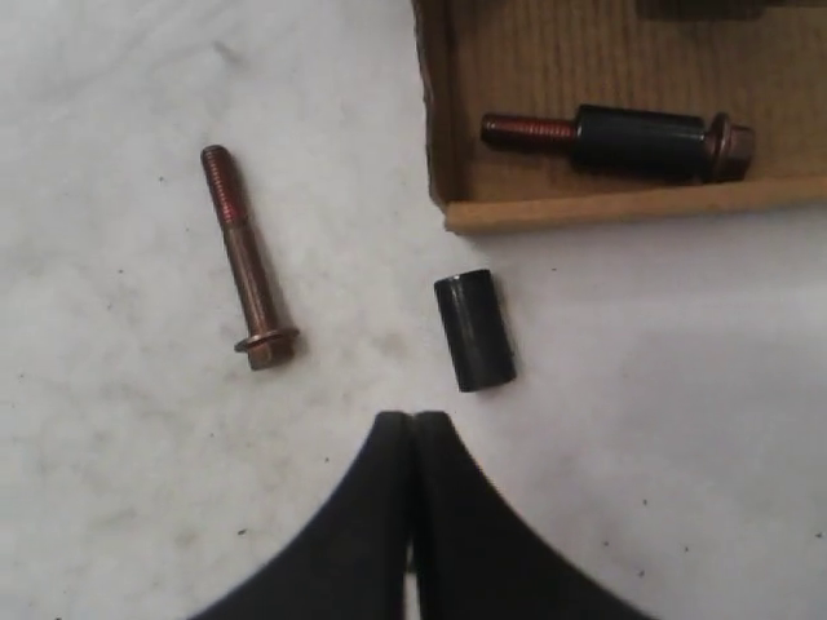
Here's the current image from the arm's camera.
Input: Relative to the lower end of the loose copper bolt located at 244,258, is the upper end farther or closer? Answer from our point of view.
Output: farther
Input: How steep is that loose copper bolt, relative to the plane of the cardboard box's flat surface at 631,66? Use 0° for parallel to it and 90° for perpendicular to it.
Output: 6 degrees
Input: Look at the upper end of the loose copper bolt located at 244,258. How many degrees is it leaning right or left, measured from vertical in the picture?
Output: left by 15 degrees
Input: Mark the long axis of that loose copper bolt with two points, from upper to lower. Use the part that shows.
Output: 214,145 and 273,366
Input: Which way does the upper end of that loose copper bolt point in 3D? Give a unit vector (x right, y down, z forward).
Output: (-0.30, -0.93, 0.18)
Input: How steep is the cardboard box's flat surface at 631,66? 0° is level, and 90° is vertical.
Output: 2 degrees
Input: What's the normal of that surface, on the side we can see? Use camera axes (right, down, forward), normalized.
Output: (-0.15, -0.04, -0.99)
